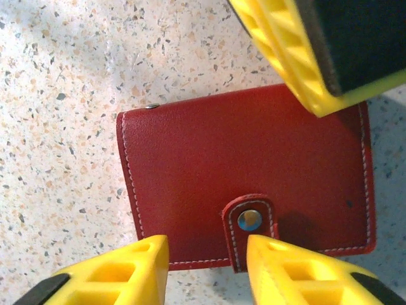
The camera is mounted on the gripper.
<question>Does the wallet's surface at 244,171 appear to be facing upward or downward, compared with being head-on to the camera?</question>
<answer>Downward</answer>
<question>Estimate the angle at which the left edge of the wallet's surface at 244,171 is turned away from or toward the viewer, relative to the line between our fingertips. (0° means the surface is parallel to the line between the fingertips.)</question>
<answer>5 deg away from the viewer</answer>
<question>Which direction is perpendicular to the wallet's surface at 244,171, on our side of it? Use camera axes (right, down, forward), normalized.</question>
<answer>x=-0.09, y=0.13, z=-0.99</answer>
